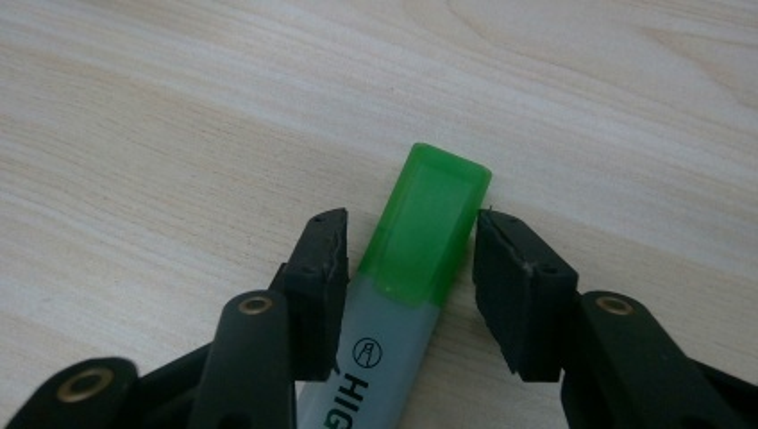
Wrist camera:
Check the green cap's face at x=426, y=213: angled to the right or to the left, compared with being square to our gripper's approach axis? Left
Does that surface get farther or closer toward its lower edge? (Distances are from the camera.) Closer
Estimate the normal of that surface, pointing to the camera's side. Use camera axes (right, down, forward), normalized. (-0.17, -0.34, -0.93)
